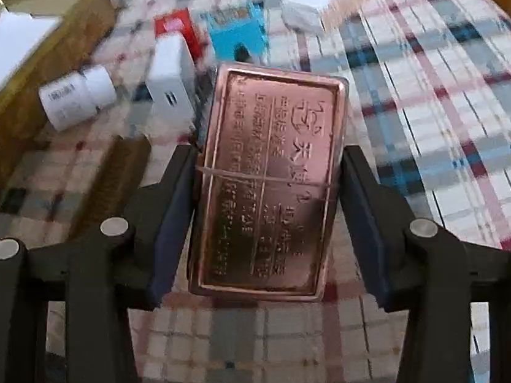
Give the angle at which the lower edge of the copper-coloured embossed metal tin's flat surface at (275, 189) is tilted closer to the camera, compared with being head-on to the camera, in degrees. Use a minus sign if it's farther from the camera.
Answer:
-3
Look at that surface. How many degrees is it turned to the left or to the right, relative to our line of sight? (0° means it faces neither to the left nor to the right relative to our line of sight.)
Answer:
to the right by 5°
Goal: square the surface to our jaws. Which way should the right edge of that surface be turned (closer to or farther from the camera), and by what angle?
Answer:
turn it closer to the camera by 3°
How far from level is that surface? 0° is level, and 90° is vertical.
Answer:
40°
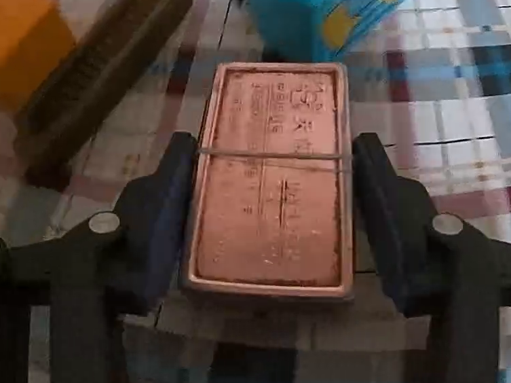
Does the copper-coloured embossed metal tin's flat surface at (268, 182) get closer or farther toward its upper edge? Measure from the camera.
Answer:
farther
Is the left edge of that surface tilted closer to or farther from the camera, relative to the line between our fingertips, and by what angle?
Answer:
farther from the camera by 5°
